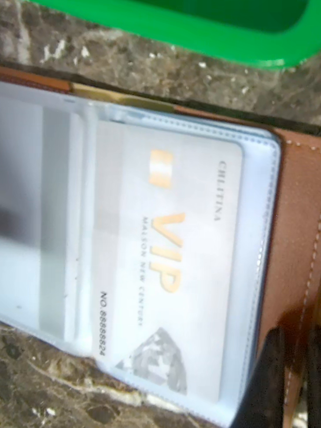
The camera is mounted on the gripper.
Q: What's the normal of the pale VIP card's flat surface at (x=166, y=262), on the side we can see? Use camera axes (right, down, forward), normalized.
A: (-0.63, 0.23, -0.74)
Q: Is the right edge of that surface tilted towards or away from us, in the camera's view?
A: Towards.
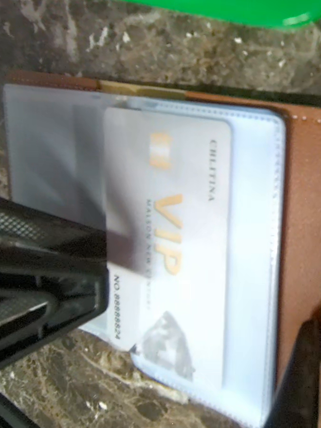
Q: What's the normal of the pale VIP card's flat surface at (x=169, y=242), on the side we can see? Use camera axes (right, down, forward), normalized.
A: (-0.74, 0.22, -0.63)
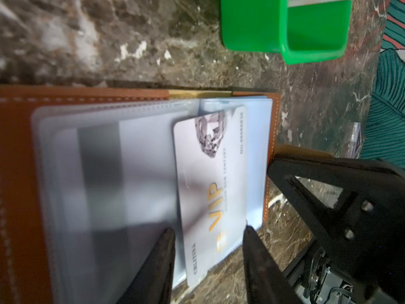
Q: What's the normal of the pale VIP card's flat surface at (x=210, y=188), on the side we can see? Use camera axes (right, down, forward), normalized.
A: (0.66, 0.24, -0.71)
